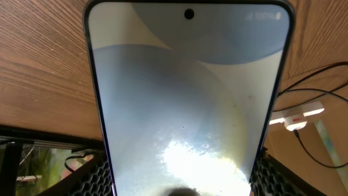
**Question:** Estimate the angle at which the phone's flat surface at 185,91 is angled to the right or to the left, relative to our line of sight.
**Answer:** 3° to the right

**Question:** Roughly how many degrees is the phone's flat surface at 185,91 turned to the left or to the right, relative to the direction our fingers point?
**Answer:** 0°

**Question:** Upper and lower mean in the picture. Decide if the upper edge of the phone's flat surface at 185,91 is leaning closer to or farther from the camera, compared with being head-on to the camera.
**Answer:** Closer to the camera

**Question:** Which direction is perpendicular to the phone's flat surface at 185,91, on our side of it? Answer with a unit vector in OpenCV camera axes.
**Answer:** (-0.01, 0.43, -0.90)

